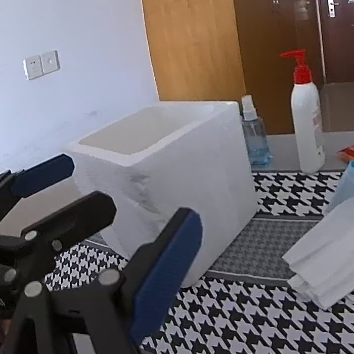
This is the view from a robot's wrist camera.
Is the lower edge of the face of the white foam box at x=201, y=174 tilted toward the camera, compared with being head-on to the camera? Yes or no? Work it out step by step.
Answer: Normal (right, down, forward): [0.68, 0.13, -0.72]
Result: no
